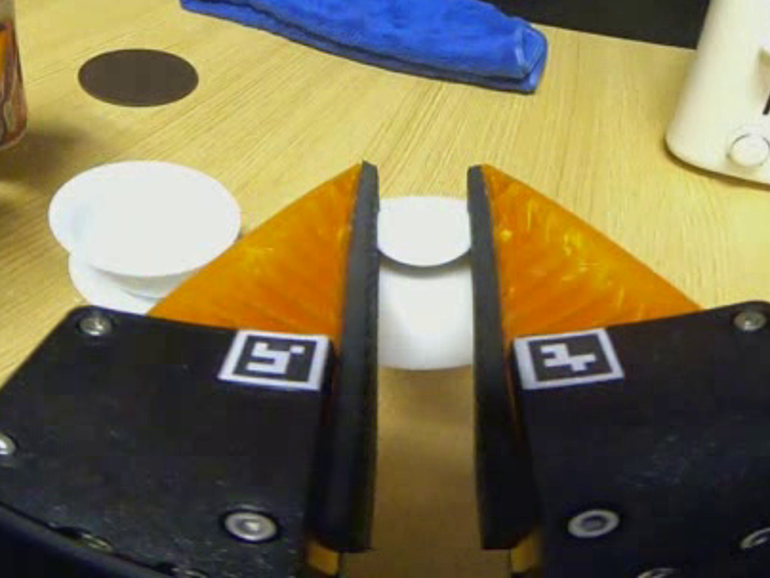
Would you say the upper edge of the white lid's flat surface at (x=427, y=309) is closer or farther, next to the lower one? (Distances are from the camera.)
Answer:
Farther
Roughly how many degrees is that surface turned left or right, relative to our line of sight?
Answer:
Left by 3°
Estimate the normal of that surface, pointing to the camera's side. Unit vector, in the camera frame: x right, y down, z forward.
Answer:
x=-0.09, y=-0.47, z=-0.88
